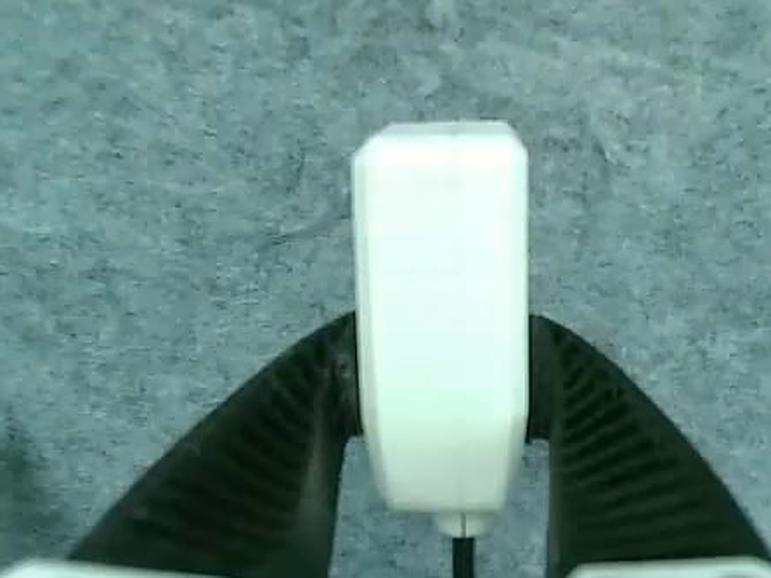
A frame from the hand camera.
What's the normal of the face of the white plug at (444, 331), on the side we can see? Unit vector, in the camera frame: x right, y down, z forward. [-0.14, 0.22, -0.97]
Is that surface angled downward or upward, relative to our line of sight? Downward.
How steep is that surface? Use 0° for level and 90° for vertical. 17 deg.
